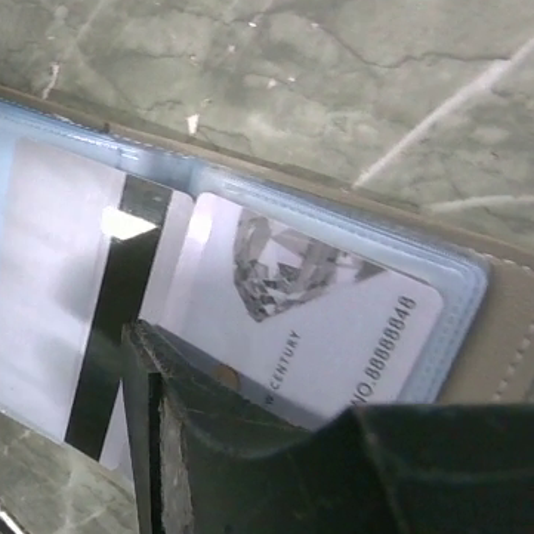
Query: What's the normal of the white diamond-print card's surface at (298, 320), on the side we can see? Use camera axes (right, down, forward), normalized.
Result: x=-0.37, y=0.21, z=-0.90
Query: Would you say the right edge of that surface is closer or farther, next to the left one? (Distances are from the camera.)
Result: Closer.
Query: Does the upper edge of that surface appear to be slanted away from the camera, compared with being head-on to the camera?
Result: No.
